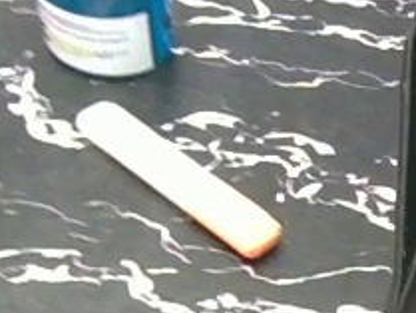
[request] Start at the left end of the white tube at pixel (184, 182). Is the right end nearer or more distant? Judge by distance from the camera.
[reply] nearer
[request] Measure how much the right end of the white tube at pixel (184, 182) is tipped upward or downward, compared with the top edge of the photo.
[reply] 37 degrees down
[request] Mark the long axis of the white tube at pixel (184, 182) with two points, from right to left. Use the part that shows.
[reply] (274, 250) and (85, 108)
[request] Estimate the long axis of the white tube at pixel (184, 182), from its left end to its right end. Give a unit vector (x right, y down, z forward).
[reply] (0.65, 0.48, -0.59)
